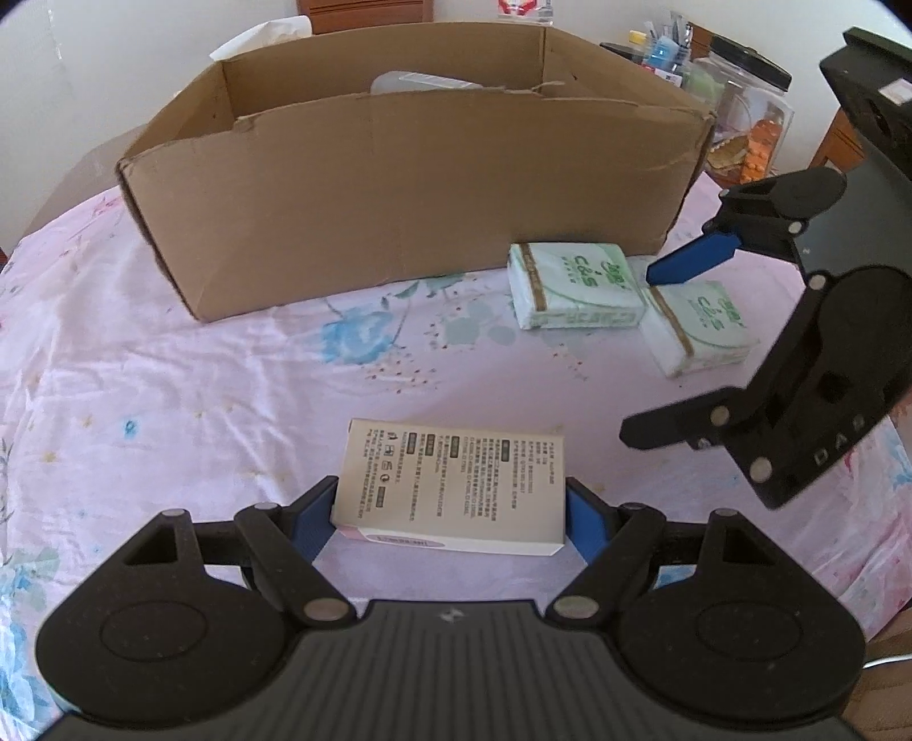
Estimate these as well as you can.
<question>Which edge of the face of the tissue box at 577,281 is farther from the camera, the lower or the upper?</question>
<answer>the upper edge</answer>
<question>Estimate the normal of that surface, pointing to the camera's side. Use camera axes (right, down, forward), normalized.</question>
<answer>x=0.04, y=-0.51, z=-0.86</answer>
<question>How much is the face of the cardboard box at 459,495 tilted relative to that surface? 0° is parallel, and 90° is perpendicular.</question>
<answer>4°</answer>
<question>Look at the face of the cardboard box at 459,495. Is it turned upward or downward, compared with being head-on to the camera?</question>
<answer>upward</answer>
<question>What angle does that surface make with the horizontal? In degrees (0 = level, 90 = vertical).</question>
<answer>2°</answer>
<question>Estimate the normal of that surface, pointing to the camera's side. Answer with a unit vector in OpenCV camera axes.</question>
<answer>x=0.00, y=-0.56, z=-0.83</answer>
